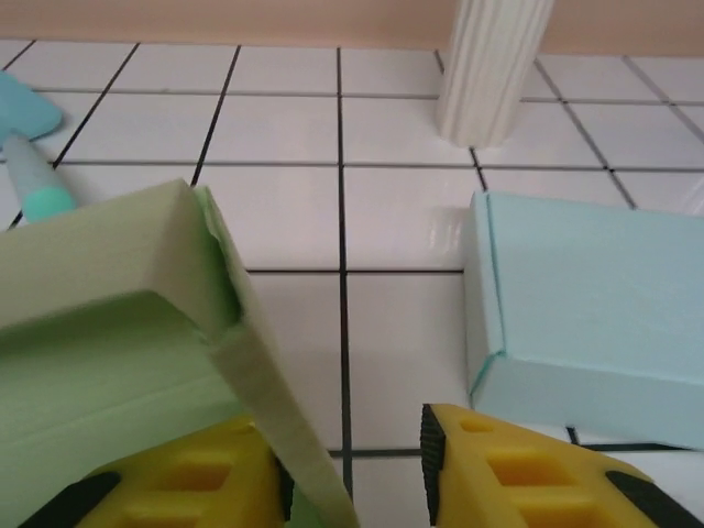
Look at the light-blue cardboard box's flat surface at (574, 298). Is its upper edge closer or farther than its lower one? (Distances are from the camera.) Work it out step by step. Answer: Normal (right, down, forward): x=0.02, y=-0.66, z=-0.75
Result: Farther
